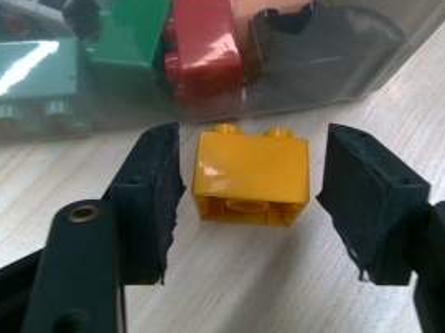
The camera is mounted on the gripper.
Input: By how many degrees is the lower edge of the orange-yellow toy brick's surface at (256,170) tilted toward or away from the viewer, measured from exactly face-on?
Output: toward by 20 degrees
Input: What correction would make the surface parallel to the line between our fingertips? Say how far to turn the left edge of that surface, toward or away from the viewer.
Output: turn it toward the viewer by 2 degrees
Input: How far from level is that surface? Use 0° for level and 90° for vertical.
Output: 1 degree
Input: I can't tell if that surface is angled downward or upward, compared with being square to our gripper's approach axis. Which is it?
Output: up
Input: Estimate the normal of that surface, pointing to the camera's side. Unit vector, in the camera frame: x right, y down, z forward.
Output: (-0.04, -0.35, -0.94)
